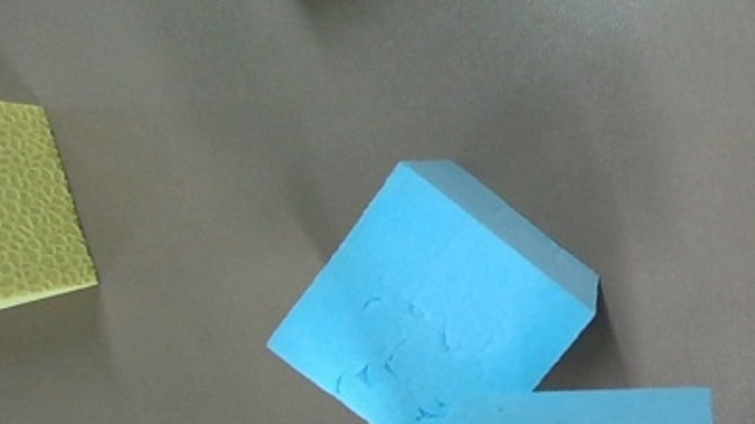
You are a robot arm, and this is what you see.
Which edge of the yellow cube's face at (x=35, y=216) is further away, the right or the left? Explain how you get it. Normal (right, down, forward): x=0.91, y=-0.24, z=-0.35
Result: right
